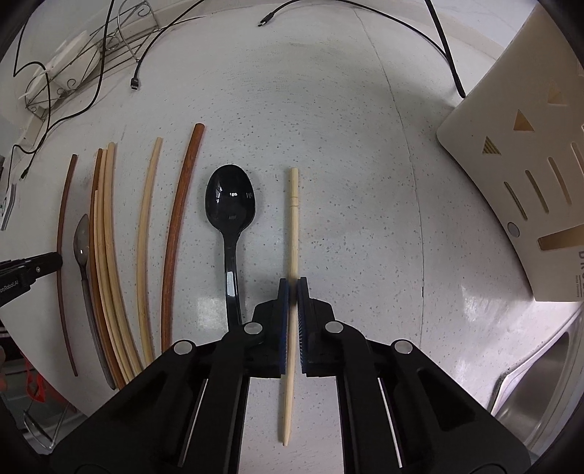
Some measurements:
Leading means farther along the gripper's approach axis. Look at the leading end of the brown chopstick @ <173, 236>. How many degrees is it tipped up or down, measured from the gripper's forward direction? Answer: 66° up
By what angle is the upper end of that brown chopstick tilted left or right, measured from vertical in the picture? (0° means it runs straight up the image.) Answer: 9° right
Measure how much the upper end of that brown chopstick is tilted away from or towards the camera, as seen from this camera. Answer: 5° away
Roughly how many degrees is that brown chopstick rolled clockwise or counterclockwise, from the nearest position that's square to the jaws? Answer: 6° clockwise
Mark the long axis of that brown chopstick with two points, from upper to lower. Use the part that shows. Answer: <201, 123> and <166, 352>
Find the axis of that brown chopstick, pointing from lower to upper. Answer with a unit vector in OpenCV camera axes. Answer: x=0.10, y=-0.99, z=0.13
